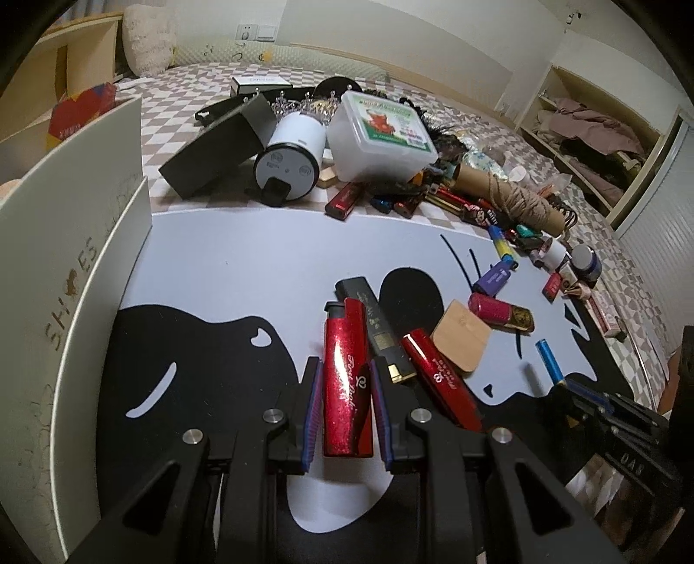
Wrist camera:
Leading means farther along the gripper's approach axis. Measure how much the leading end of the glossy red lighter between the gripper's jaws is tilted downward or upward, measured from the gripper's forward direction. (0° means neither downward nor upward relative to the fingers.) 41 deg up
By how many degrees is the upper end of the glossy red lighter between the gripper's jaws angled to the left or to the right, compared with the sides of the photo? 1 deg left
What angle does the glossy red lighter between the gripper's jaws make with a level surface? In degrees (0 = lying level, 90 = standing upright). 3 deg
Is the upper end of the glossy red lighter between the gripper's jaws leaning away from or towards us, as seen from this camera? away
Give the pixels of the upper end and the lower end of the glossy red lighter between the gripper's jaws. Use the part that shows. (x=345, y=297) and (x=348, y=457)
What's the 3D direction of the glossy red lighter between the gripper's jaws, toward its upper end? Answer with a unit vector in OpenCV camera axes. (-0.02, -0.80, 0.61)
